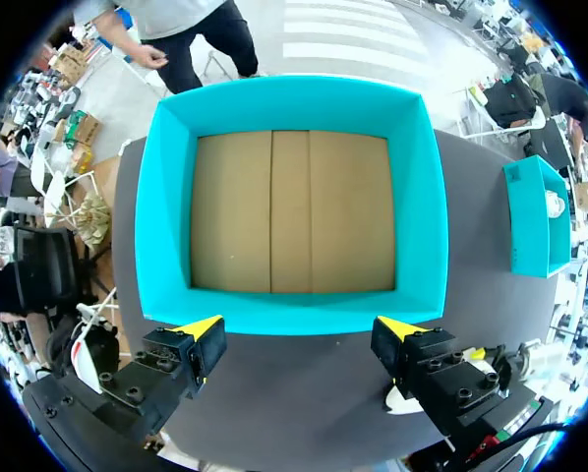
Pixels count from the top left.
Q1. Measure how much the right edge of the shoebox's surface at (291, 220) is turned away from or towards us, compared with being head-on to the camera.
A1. towards by 1°

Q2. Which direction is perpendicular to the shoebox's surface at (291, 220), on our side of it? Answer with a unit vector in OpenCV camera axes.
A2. (-0.01, -0.02, -1.00)

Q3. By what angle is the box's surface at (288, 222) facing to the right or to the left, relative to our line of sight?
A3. left by 2°

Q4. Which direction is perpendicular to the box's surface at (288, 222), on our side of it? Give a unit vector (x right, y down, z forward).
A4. (-0.01, -0.02, -1.00)

